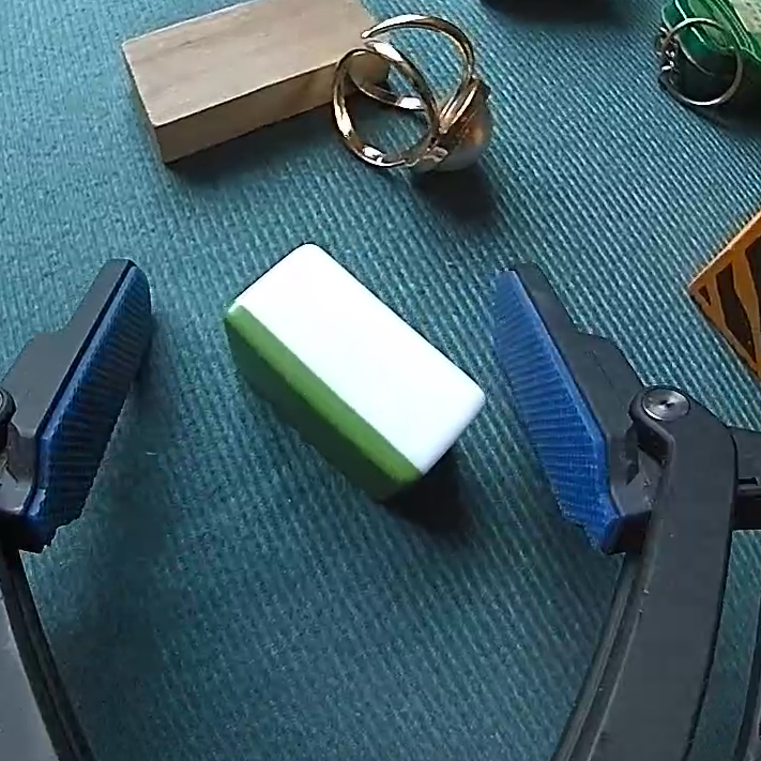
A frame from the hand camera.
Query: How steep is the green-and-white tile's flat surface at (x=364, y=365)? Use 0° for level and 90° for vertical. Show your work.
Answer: Normal (right, down, forward): x=0.06, y=-0.23, z=-0.97
Up: x=0.13, y=-0.27, z=-0.95
Result: 5 degrees
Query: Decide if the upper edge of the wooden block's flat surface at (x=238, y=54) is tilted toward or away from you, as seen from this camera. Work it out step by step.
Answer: Normal (right, down, forward): x=0.14, y=-0.26, z=-0.96
Result: away
